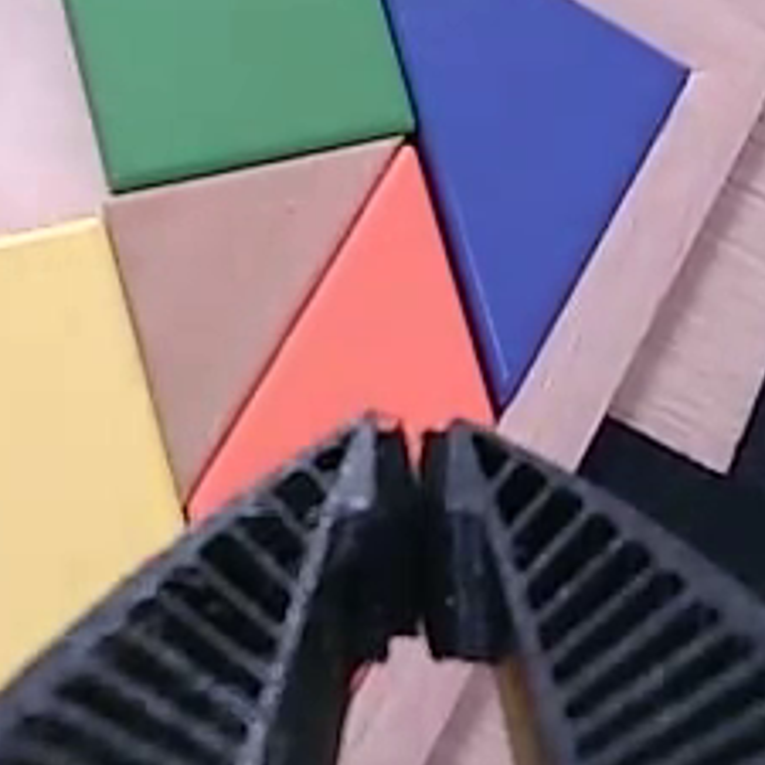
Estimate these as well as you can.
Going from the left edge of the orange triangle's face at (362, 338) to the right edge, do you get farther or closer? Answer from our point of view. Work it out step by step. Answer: Normal (right, down, forward): x=0.18, y=-0.14, z=-0.97
Result: Farther
